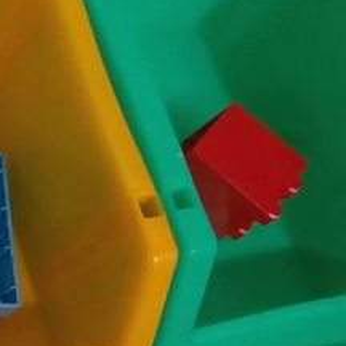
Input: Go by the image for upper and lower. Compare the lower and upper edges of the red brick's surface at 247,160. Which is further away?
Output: upper
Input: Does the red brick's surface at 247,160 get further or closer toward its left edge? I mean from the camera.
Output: closer
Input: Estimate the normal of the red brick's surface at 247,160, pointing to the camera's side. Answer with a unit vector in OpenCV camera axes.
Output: (0.51, -0.42, -0.75)
